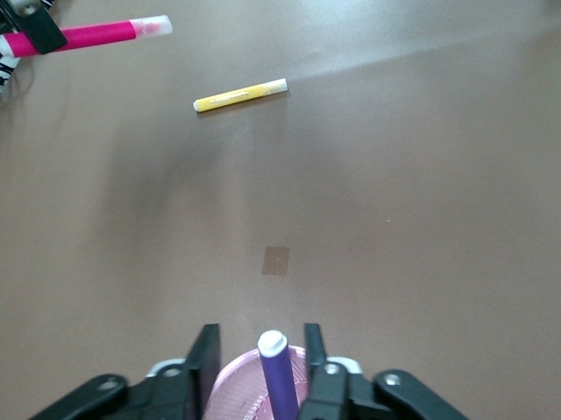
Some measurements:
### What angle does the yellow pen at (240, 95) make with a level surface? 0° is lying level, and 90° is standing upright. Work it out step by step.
Ends: right (286, 84); left (194, 107)
Axis, left to right (right, down, forward): (0.97, -0.24, -0.02)
Up: (-0.17, -0.57, -0.80)
Result: 1 degree

